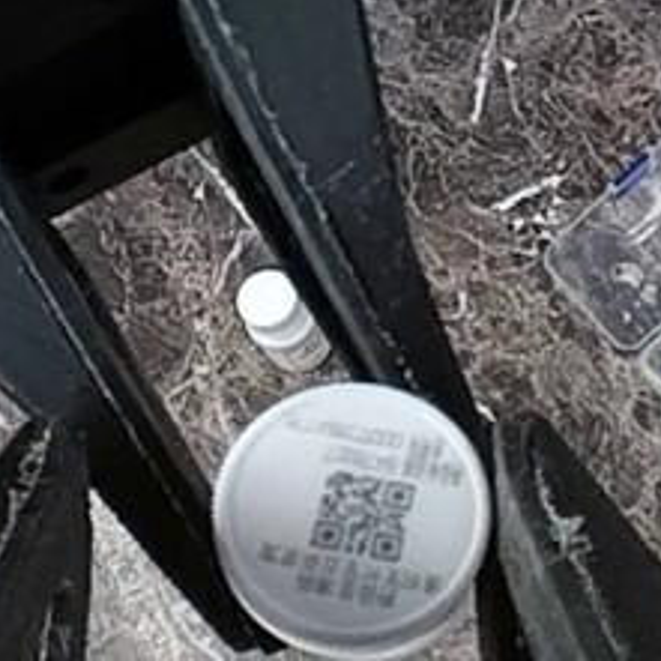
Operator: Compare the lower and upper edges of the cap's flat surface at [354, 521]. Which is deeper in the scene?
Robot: upper
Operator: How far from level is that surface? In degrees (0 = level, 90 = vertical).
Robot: 12 deg
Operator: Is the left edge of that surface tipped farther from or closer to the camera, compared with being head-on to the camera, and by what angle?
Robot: farther by 1 deg
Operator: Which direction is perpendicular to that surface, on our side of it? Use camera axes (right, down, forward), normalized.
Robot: (-0.04, -0.33, -0.94)
